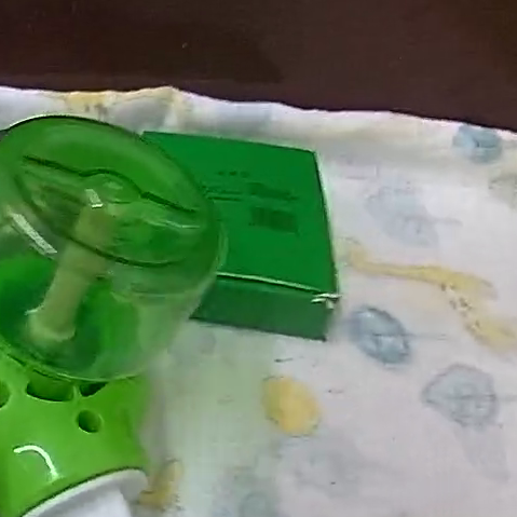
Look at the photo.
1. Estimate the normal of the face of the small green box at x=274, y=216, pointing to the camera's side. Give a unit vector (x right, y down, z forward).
(0.18, -0.66, -0.73)
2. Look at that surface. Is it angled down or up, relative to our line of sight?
Up.
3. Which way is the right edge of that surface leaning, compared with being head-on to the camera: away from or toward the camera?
Away from the camera.
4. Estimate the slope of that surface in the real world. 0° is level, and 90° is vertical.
3 deg.
